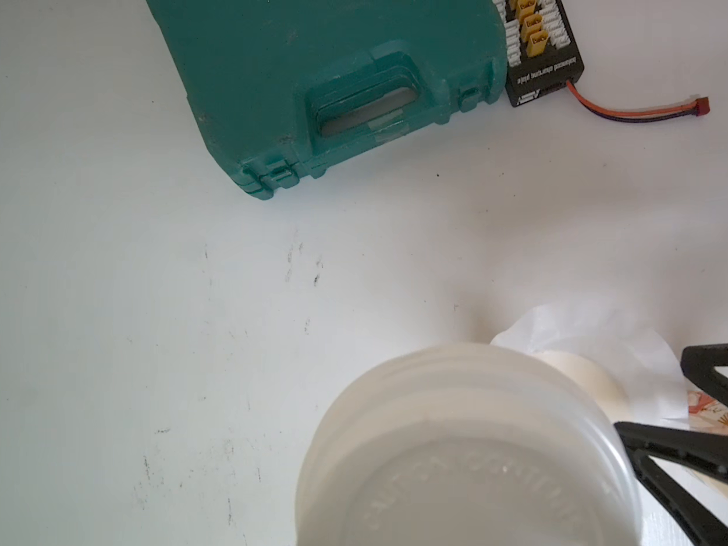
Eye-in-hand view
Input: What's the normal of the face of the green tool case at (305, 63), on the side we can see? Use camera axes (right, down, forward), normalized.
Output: x=-0.18, y=-0.14, z=-0.97
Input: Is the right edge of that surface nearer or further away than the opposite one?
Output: nearer
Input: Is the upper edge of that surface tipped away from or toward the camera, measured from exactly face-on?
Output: away
